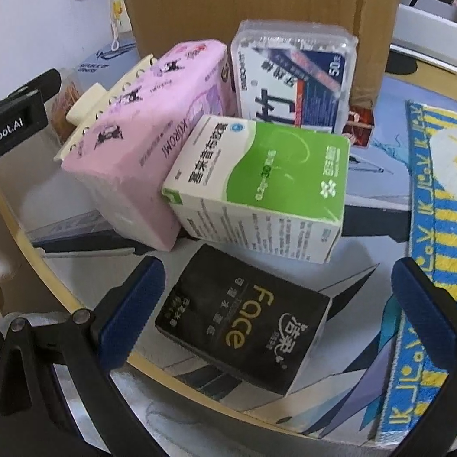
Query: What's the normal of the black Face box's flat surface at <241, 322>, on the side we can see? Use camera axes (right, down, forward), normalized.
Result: x=-0.15, y=-0.46, z=-0.88
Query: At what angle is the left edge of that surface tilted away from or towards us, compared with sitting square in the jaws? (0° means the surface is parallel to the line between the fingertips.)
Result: 0°
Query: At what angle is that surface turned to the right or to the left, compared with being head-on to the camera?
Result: 7° left
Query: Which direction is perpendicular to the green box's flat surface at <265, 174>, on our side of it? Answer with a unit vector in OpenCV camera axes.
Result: x=-0.17, y=-0.41, z=-0.89
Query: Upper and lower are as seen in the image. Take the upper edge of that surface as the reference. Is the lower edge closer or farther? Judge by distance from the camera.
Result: Closer
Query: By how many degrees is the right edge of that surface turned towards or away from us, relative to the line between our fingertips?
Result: 1° towards
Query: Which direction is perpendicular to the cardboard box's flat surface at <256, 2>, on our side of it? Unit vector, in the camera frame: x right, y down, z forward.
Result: x=-0.41, y=0.87, z=-0.28
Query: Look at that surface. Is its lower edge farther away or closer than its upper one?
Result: Farther away
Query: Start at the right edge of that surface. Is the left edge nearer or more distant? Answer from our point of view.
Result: More distant
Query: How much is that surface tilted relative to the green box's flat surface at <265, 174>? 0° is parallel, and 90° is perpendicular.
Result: 88°
